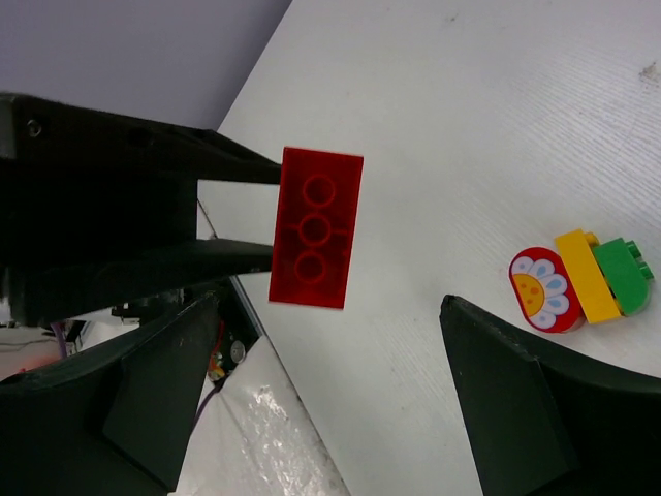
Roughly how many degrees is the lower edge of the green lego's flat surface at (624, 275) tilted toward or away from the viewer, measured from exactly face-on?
6° toward
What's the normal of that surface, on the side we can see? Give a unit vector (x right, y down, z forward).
x=-0.65, y=-0.17, z=-0.74
